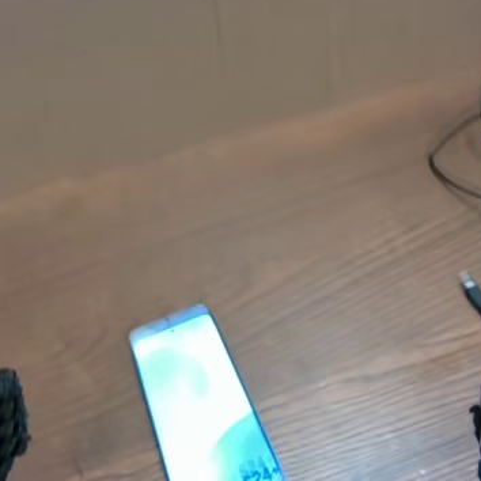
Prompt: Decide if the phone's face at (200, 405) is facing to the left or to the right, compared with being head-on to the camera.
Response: Left

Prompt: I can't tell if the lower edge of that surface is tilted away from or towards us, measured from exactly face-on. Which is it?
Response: Towards

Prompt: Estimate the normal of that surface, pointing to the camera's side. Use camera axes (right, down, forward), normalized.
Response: (-0.12, -0.68, -0.72)

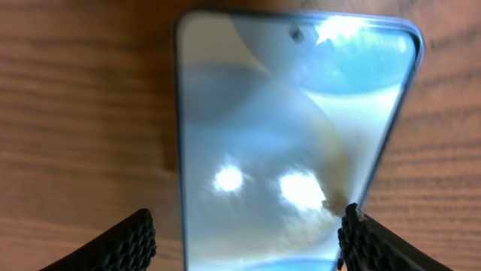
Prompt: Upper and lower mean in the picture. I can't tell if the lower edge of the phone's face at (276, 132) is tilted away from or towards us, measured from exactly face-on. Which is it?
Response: Away

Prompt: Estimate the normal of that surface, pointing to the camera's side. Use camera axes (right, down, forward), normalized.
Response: (-0.11, 0.45, -0.89)

